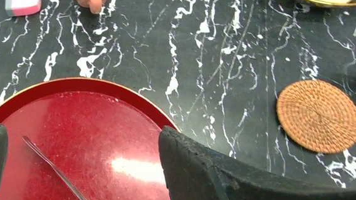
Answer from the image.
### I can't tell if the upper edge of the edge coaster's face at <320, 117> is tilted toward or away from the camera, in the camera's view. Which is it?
away from the camera

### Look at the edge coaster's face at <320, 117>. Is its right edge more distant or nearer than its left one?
more distant

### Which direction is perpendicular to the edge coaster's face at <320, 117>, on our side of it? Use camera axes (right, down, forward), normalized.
[0.25, -0.35, -0.90]

